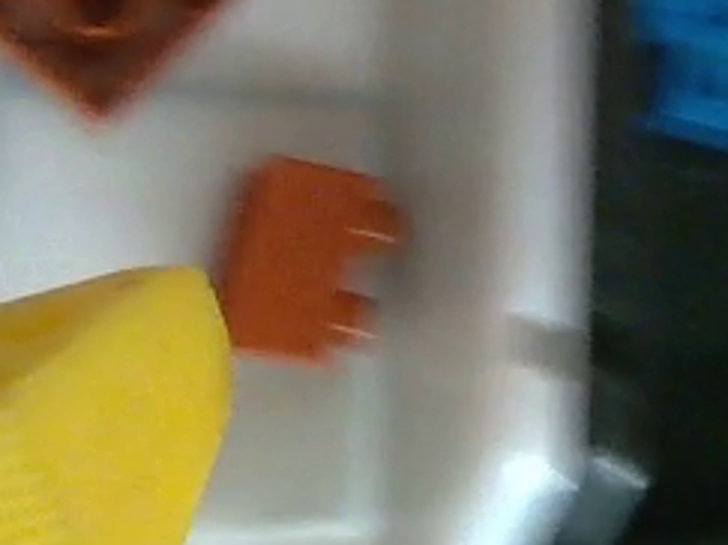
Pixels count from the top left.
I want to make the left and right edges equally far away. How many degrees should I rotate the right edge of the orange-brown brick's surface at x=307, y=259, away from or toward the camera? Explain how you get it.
Normal (right, down, forward): x=0.17, y=0.00, z=-0.98
Result: turn it 8° toward the camera

